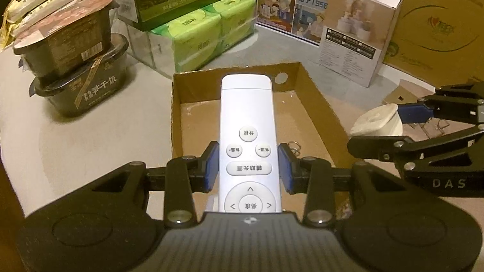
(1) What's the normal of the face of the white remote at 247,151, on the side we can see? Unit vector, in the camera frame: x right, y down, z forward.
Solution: (0.00, -0.42, -0.91)
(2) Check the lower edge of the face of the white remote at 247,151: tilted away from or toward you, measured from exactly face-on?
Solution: Toward me
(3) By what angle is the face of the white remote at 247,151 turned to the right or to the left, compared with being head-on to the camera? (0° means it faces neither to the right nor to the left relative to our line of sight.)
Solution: 1° to the right
